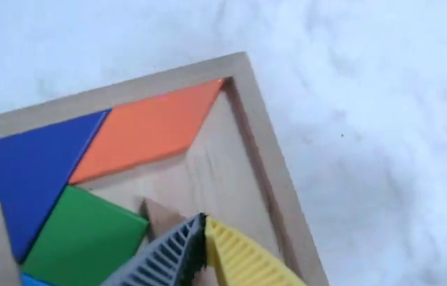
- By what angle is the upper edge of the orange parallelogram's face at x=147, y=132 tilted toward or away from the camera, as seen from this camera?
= away by 14°
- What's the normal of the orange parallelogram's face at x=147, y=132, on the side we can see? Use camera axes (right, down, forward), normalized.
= x=0.14, y=-0.22, z=-0.97
